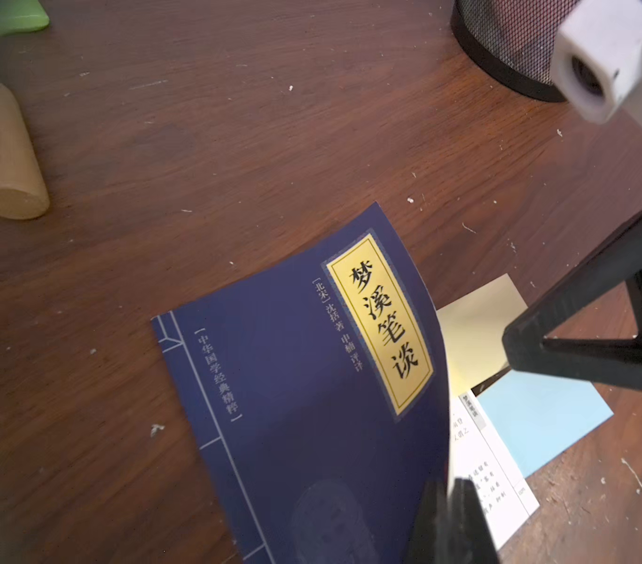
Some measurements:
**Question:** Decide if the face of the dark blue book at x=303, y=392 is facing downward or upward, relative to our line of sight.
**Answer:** Up

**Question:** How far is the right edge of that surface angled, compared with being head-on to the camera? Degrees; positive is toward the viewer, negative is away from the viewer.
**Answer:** 4

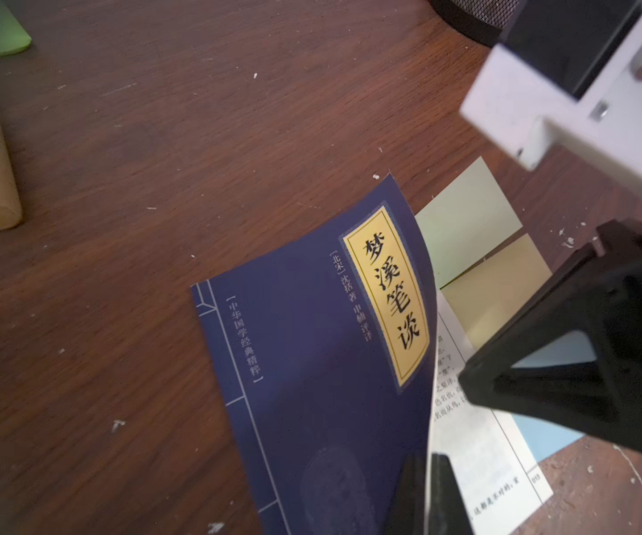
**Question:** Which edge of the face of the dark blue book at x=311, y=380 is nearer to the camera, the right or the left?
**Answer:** Right

